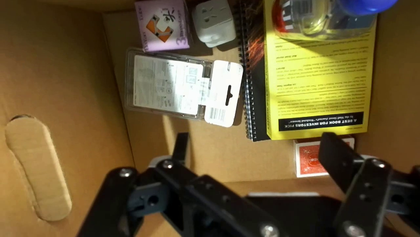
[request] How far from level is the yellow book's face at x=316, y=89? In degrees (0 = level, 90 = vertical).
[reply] 3°
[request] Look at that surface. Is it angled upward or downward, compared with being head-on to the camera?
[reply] down
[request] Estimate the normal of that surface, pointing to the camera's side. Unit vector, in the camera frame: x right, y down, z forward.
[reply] x=-0.07, y=0.32, z=-0.94
